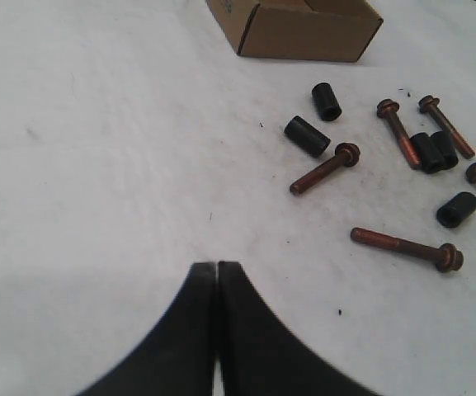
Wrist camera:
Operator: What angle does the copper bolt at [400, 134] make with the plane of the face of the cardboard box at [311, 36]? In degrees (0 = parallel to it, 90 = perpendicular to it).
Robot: 77 degrees
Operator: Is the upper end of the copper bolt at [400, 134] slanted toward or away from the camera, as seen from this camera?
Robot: Away
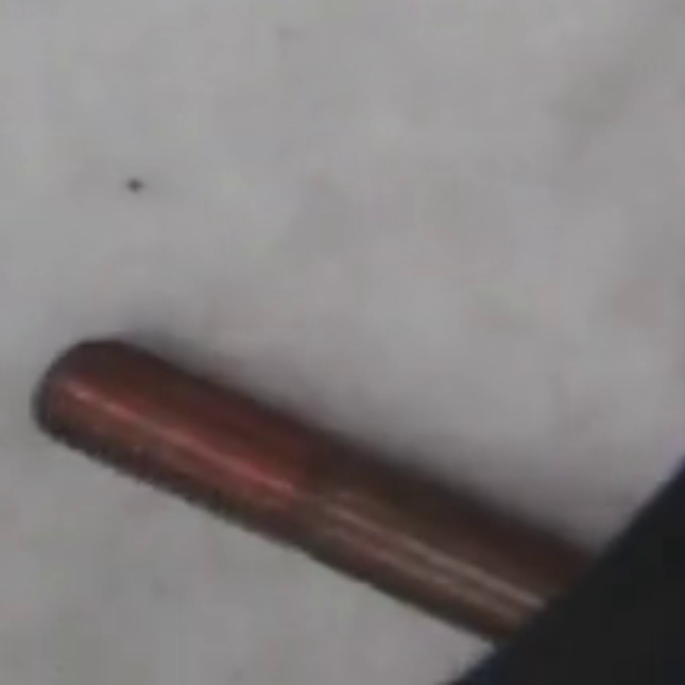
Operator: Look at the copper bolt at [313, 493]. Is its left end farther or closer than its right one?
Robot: Farther
